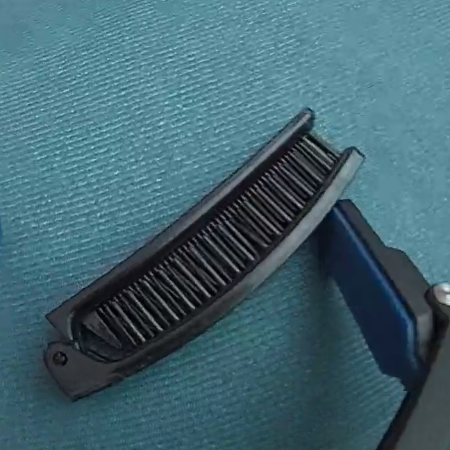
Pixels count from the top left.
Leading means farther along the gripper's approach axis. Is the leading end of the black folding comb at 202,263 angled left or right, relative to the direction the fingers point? Right
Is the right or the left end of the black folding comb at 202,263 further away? The right end
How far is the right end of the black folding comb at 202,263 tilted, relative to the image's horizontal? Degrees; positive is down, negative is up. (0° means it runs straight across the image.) -40
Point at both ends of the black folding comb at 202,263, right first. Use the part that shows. 341,134 and 50,375
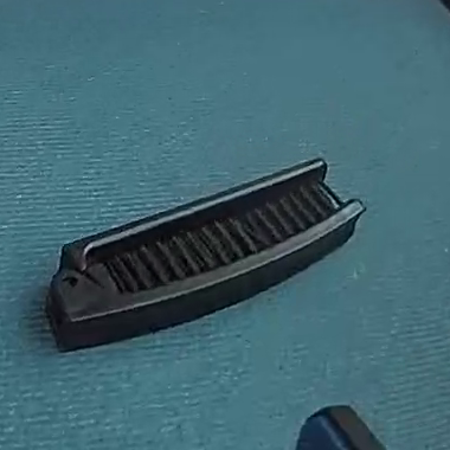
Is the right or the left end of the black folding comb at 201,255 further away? The right end
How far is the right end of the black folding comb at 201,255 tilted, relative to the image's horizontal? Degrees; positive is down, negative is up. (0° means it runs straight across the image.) -23
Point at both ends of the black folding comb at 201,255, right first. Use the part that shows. 355,188 and 45,318
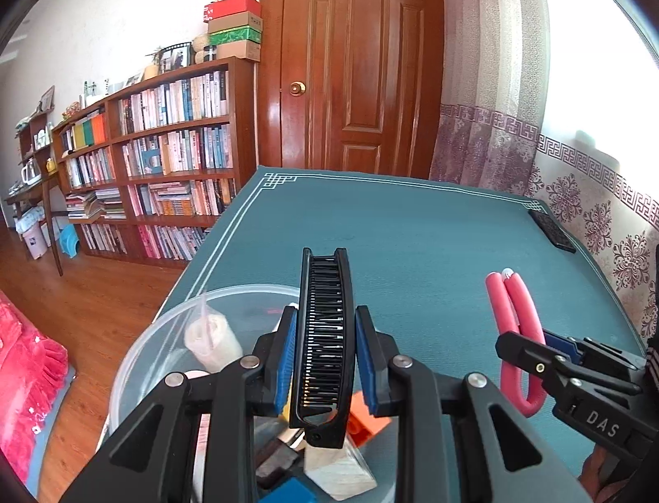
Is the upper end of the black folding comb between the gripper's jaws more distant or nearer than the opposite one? More distant
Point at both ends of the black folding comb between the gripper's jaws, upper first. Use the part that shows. 325,248 and 322,448
